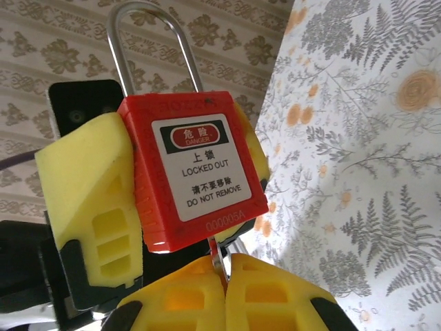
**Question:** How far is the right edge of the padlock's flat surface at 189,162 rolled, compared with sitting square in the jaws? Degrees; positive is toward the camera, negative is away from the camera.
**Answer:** -30

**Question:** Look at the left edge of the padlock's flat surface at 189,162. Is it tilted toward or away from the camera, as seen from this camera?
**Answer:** Toward the camera

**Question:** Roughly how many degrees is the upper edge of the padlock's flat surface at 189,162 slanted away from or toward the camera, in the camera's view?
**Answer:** Away from the camera by 20 degrees

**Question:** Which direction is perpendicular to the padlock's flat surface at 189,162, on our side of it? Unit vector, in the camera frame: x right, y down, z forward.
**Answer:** [0.49, -0.30, -0.82]

